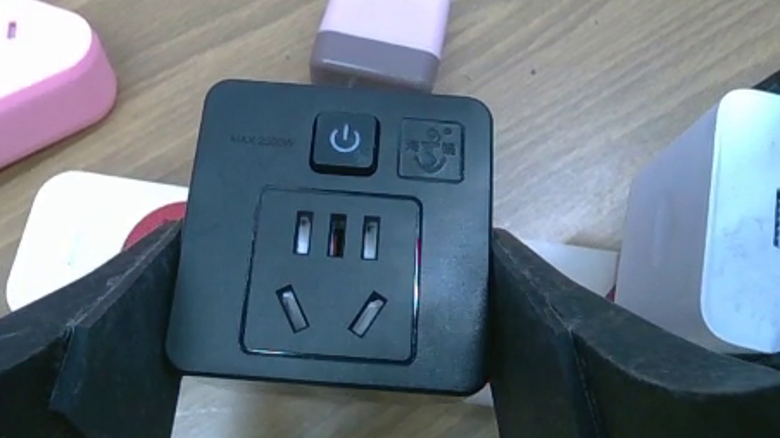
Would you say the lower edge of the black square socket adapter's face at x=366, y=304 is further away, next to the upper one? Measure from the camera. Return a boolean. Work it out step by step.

Normal (right, down, forward): [0.05, -0.27, -0.96]
Result: false

